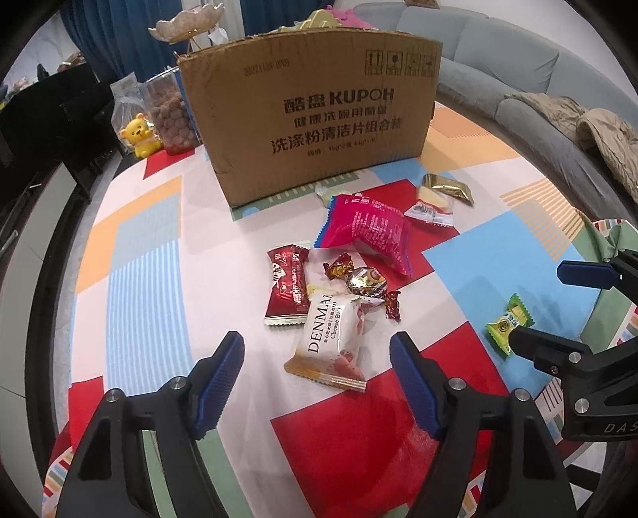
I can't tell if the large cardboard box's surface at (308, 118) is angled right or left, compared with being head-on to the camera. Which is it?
right
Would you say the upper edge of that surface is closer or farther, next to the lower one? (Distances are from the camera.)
closer
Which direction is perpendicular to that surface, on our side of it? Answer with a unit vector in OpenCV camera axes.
x=0.39, y=0.77, z=-0.51
